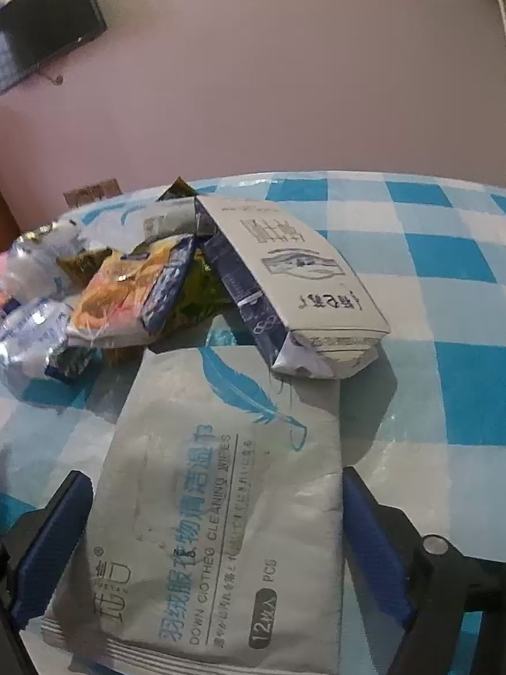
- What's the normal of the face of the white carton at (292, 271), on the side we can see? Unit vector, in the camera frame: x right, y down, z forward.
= (0.17, -0.71, -0.68)
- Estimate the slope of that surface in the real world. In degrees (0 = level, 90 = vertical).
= 19°
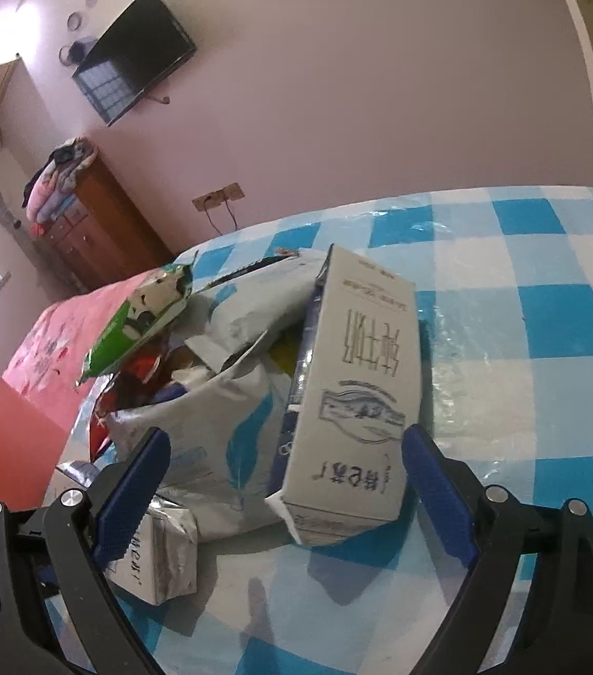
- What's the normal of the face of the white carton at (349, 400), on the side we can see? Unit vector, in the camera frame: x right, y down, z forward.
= (0.32, -0.49, -0.81)
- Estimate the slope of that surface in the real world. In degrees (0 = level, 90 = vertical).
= 45°
